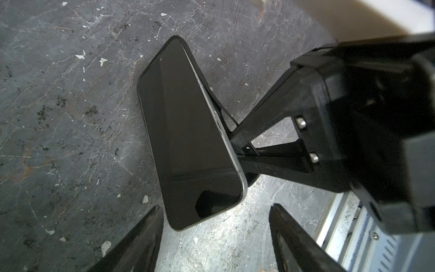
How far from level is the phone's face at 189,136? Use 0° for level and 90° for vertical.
47°
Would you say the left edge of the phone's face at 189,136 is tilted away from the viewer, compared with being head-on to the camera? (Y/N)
Y
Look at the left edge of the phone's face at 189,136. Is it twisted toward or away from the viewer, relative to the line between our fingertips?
Away from the viewer
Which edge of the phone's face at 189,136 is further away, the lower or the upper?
The upper edge
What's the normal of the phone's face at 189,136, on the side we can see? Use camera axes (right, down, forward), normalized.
x=-0.54, y=-0.10, z=-0.84
